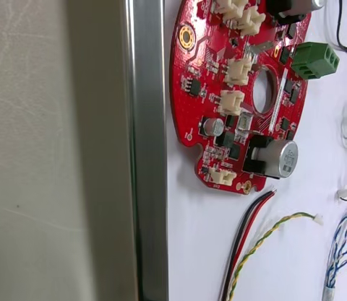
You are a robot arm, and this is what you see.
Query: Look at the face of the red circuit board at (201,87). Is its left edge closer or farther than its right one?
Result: Closer.
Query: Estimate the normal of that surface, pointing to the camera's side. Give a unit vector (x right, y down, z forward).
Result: [0.60, 0.03, -0.80]
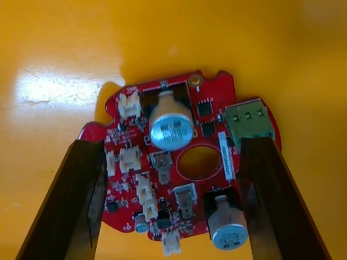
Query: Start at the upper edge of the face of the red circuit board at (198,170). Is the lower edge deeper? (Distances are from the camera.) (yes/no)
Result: Yes.
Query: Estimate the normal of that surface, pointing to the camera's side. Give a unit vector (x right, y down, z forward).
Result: [0.05, 0.61, -0.79]
